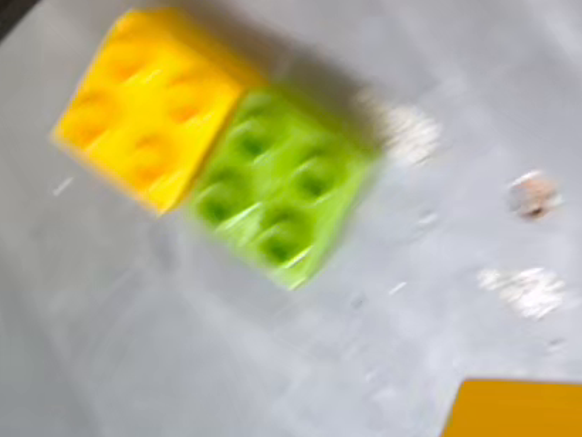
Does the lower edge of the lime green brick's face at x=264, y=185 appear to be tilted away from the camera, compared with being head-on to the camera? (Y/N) Y
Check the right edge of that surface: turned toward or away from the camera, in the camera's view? Toward the camera.
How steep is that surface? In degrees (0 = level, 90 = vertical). 2°.
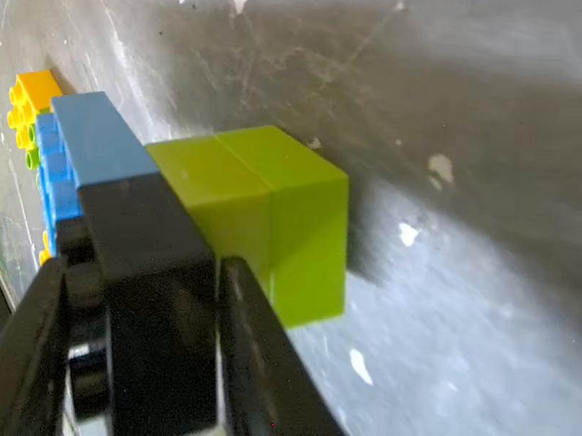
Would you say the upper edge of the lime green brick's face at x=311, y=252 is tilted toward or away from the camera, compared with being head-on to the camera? Toward the camera.
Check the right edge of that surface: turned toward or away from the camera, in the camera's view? Away from the camera.
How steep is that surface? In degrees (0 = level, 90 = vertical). 76°.
